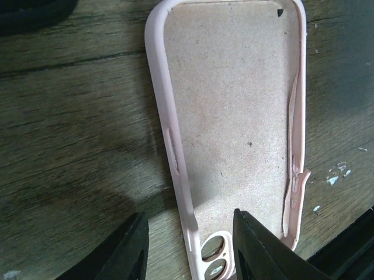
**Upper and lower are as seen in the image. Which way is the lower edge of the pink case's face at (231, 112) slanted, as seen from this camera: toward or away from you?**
away

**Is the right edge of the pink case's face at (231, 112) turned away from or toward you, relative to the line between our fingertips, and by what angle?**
away by 28 deg

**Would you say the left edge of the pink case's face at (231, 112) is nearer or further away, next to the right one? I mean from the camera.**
nearer

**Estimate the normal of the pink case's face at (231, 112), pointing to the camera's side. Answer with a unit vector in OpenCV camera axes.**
[0.45, 0.24, -0.86]

